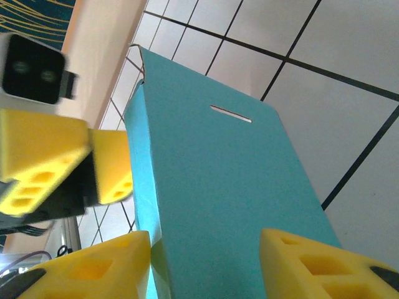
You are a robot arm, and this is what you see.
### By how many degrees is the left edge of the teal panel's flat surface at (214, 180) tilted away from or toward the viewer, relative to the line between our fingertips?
toward by 37 degrees

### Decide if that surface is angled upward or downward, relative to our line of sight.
up

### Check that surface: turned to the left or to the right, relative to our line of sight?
right

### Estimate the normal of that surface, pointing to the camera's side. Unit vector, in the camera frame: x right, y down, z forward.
x=0.58, y=-0.52, z=-0.63

